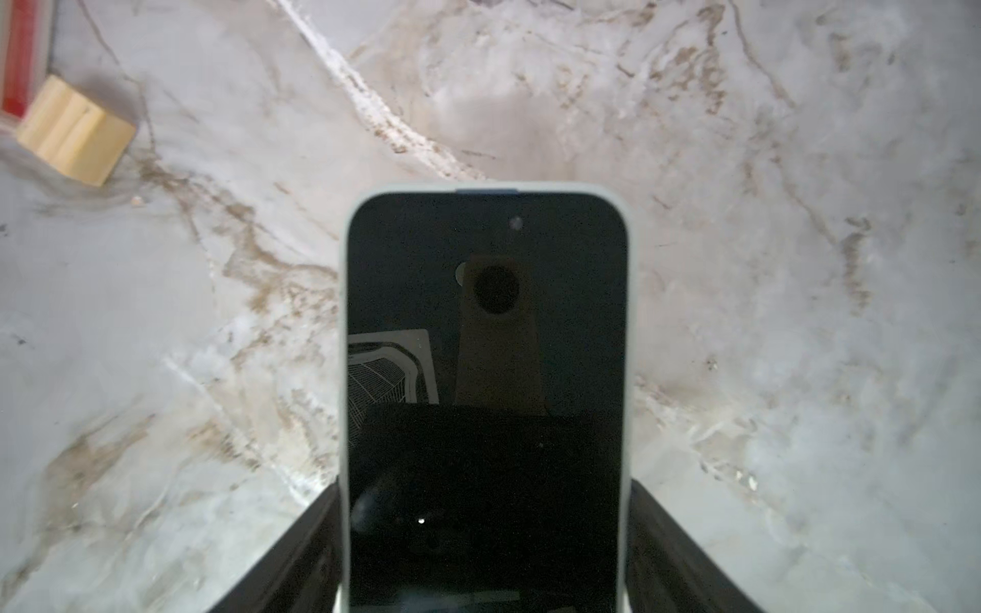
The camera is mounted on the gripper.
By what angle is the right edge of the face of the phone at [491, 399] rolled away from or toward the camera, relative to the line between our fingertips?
2 degrees toward the camera

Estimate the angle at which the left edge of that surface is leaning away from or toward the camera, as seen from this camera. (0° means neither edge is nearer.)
0 degrees

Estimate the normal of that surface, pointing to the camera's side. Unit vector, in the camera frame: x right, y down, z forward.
x=-0.01, y=0.02, z=-1.00

